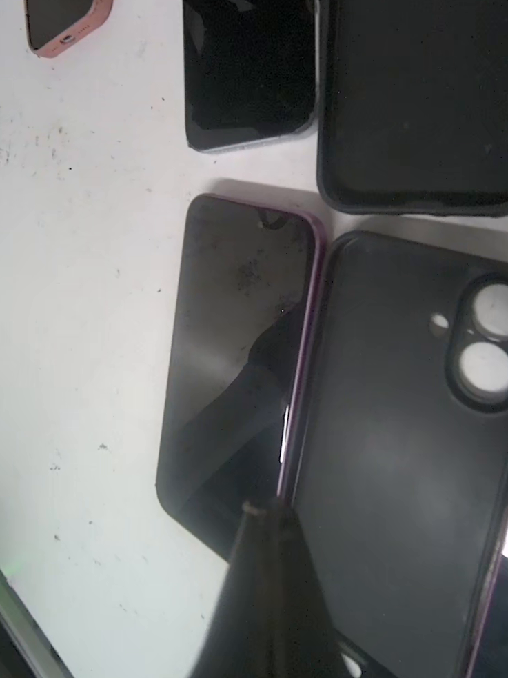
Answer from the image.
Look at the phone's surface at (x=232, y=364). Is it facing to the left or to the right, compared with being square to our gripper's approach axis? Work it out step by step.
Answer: Normal (right, down, forward): x=-0.59, y=0.15, z=-0.79
Fingers: x=0.02, y=-0.57, z=0.82
Result: To the left
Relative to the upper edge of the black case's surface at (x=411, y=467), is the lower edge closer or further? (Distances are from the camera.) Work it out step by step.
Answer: Normal (right, down, forward): x=-0.60, y=0.13, z=-0.79
Result: Further
